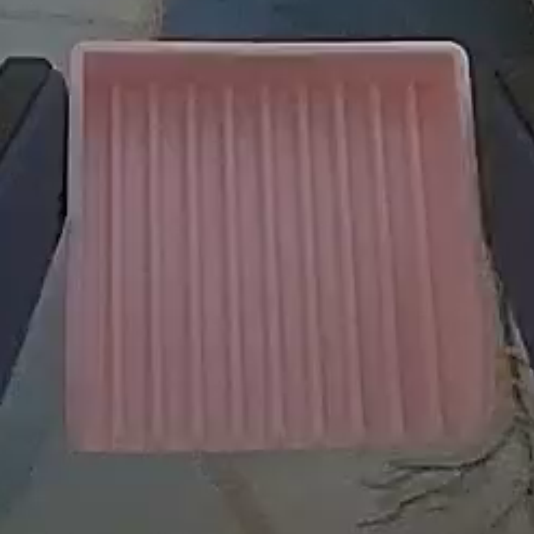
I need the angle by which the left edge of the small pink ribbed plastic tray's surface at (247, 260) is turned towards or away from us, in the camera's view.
Towards us by 1 degree.
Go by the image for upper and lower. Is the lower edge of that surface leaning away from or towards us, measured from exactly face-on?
Towards us.
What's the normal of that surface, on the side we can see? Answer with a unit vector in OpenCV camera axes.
(0.02, -0.18, -0.98)
